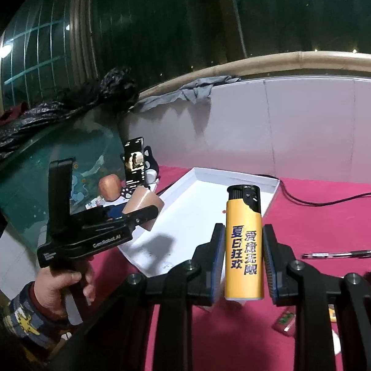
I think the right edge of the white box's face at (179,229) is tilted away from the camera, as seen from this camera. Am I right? no
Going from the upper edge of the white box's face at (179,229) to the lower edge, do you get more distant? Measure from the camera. no
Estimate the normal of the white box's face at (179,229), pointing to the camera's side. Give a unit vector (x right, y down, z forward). [-0.31, -0.81, -0.50]
